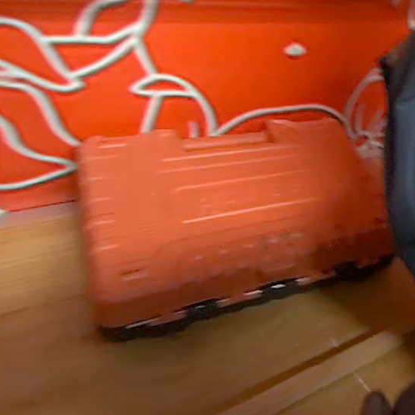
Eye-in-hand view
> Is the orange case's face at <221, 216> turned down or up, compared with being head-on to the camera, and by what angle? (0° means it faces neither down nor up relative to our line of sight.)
46 degrees up
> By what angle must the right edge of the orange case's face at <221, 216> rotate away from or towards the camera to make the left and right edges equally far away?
turn it 4 degrees towards the camera
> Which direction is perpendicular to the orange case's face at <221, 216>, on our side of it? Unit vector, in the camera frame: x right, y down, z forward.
(0.04, -0.73, -0.68)
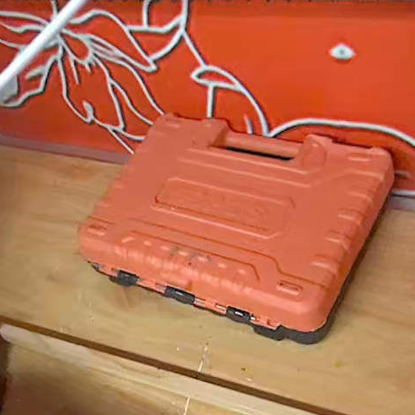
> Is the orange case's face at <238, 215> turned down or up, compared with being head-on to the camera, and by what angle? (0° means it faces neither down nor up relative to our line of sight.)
44 degrees up
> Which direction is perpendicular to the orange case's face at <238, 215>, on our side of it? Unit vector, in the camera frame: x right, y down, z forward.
(-0.23, -0.69, -0.68)
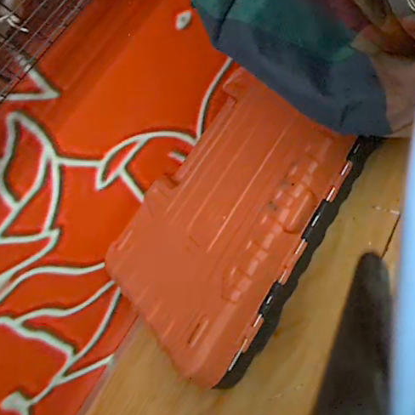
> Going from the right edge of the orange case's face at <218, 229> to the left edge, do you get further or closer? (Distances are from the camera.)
further
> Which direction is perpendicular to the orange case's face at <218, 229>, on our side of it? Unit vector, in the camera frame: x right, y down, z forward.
(-0.68, -0.41, -0.61)
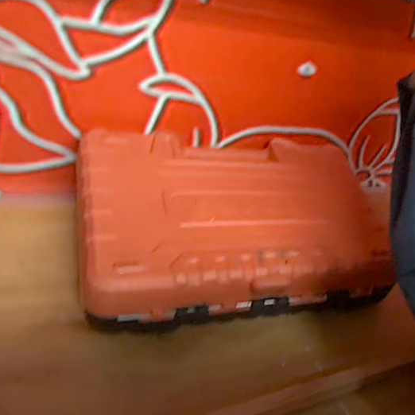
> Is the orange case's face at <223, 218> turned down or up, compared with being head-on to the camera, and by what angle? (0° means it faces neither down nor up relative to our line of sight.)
49 degrees up
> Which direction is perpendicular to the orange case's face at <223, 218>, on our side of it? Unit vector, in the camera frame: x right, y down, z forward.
(0.15, -0.76, -0.64)
